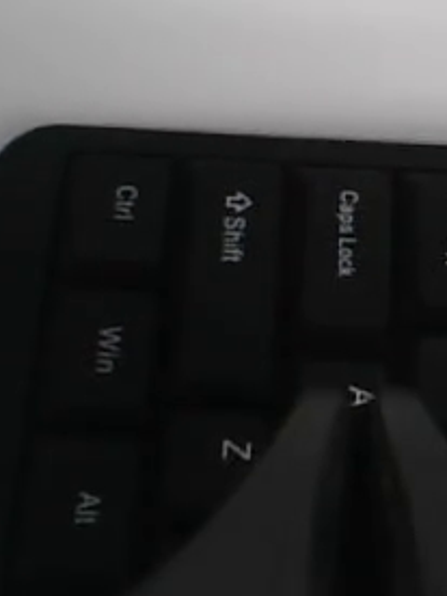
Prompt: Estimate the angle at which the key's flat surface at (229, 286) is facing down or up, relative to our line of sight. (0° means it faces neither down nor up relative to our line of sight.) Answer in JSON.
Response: {"direction": "up", "degrees": 18}

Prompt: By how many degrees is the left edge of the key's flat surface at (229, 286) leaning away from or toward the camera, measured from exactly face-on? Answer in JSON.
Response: {"direction": "away", "degrees": 2}

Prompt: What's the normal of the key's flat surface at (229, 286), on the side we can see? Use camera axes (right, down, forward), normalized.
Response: [-0.04, -0.30, -0.95]

